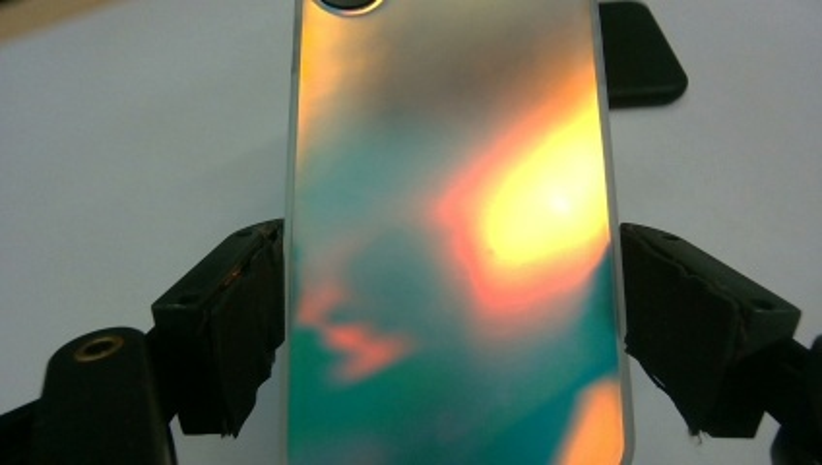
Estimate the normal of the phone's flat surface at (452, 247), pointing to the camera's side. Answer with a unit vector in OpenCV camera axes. (0.04, -0.13, -0.99)
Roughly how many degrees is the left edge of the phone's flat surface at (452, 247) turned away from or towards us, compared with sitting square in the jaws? towards by 2 degrees
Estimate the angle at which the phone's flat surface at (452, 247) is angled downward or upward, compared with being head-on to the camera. up by 6 degrees
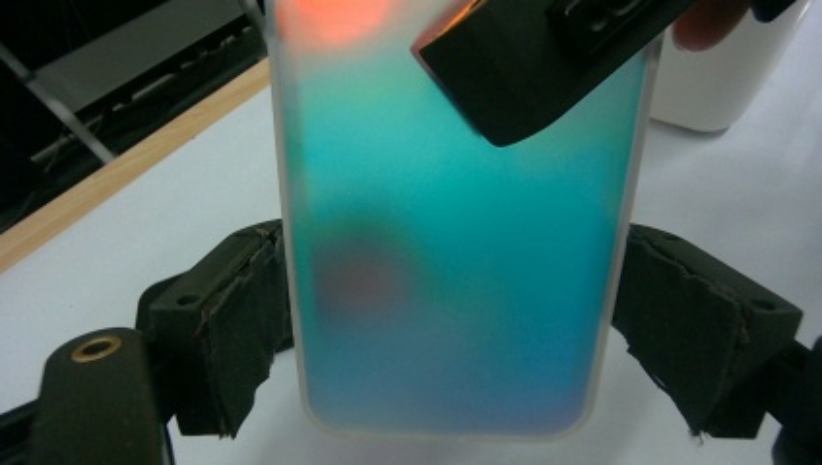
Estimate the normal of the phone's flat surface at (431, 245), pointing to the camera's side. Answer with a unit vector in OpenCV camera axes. (-0.04, 0.33, -0.94)
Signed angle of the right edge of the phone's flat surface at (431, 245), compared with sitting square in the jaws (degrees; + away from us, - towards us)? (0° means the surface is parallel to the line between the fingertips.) -3
